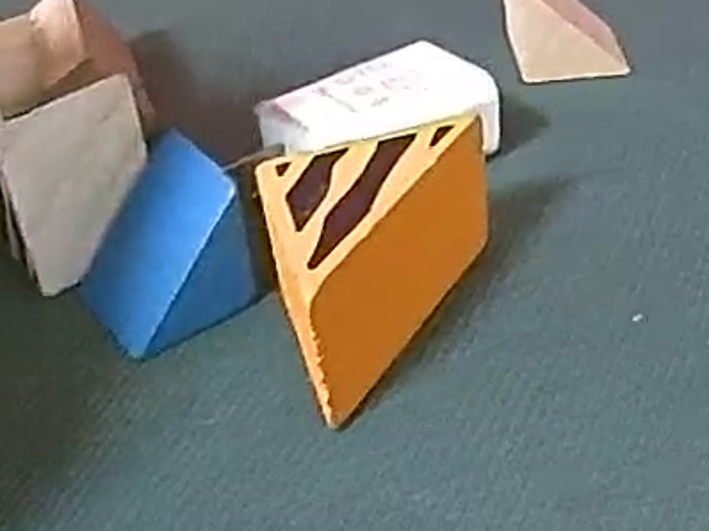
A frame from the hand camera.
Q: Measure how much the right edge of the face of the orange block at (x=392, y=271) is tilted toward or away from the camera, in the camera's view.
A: 59 degrees away
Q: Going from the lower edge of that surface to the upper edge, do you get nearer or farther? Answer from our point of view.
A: Nearer
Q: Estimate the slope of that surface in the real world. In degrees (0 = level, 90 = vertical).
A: 86 degrees
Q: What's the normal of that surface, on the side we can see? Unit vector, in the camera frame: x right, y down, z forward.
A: [0.83, 0.18, -0.53]
